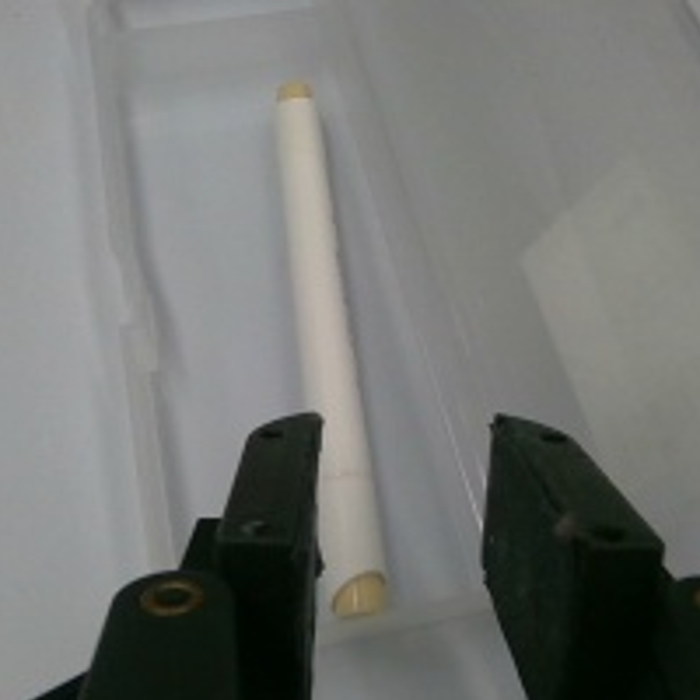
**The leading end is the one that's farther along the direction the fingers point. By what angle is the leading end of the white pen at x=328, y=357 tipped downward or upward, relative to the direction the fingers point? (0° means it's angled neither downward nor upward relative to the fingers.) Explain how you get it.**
Ends: upper x=288, y=85; lower x=366, y=615
Axis, lower to upper (right, down, forward): x=-0.14, y=-0.86, z=0.50
Fingers: x=-0.03, y=-0.22, z=0.97
Result: 47° up

